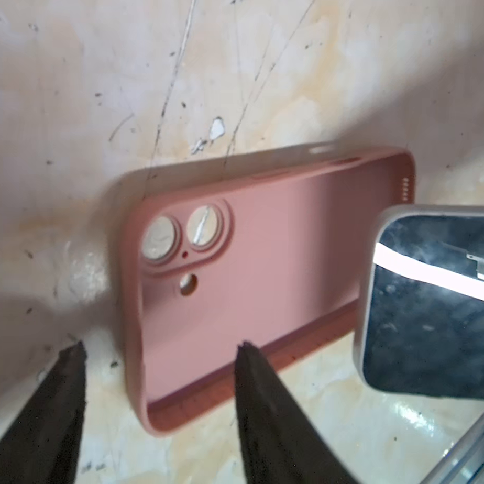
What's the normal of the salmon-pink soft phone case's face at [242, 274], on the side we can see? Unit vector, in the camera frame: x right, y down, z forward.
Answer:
(0.65, 0.29, -0.70)
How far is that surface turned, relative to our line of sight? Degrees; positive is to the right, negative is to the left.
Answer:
44
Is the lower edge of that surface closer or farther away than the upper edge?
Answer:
Farther away.
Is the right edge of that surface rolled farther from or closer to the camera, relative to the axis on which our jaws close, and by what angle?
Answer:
Farther from the camera by 28°.
